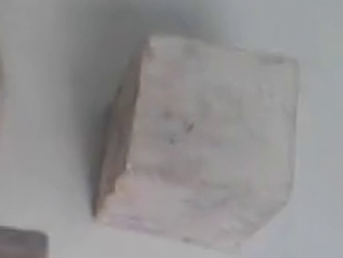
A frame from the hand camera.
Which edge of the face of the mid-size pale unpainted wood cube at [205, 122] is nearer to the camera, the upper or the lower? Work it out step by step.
Normal (right, down, forward): [0.26, -0.43, -0.87]
Result: The lower edge

